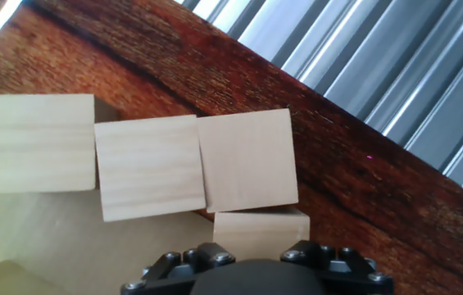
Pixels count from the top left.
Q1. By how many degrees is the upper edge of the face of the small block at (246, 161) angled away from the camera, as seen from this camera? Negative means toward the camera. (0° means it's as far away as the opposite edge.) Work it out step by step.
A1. Normal (right, down, forward): [-0.01, 0.04, -1.00]
Result: -4

